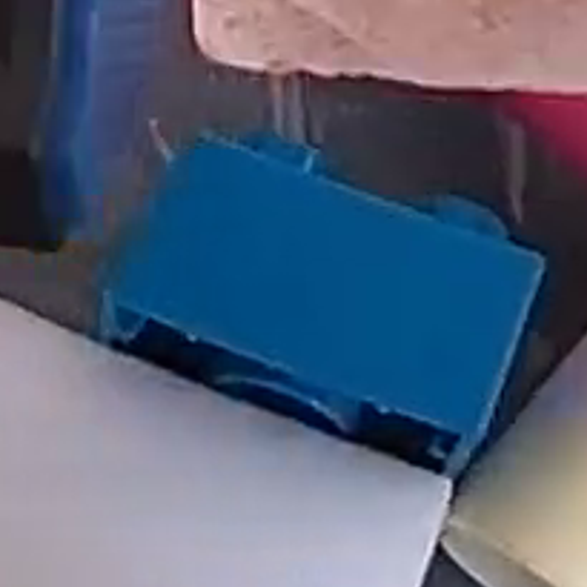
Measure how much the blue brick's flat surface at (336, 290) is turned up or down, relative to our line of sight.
17° up.

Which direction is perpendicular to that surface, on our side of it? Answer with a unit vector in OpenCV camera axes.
(0.09, -0.29, -0.95)

